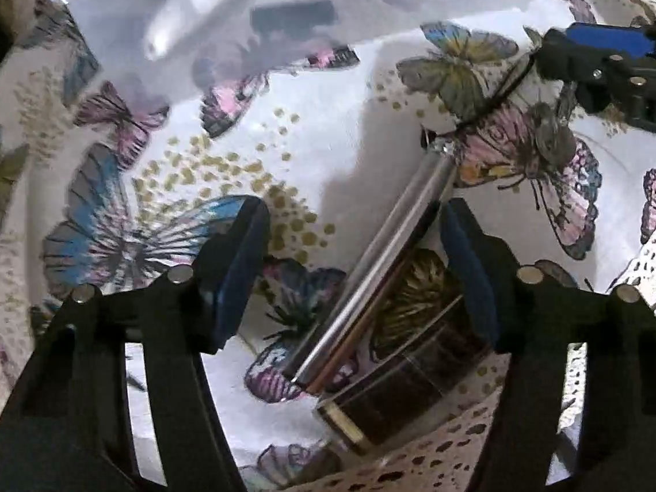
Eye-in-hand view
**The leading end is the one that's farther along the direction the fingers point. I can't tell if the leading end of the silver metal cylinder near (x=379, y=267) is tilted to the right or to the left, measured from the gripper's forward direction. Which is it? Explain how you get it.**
Ends: upper (x=452, y=141); lower (x=297, y=385)
Axis, lower to upper (right, down, forward): x=0.56, y=-0.80, z=0.23
Fingers: x=0.06, y=-0.59, z=0.80
Result: Right.

